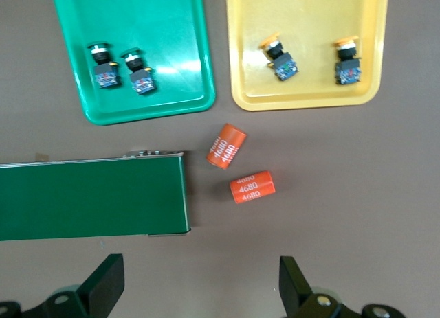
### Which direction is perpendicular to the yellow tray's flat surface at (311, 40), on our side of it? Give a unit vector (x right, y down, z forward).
x=-0.03, y=0.22, z=-0.97

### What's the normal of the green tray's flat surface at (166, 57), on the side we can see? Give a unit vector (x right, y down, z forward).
x=-0.03, y=0.23, z=-0.97

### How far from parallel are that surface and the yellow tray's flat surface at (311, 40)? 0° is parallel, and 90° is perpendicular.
0°

